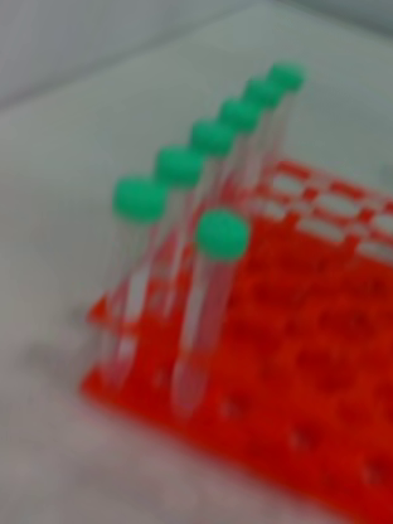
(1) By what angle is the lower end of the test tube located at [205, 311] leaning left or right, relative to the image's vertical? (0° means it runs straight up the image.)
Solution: 13° left.
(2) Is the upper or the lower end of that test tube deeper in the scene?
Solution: Lower.
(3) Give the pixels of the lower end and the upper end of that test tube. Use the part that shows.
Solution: [180, 416] and [228, 210]
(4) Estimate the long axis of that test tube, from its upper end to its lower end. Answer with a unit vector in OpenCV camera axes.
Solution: (-0.16, 0.77, 0.61)
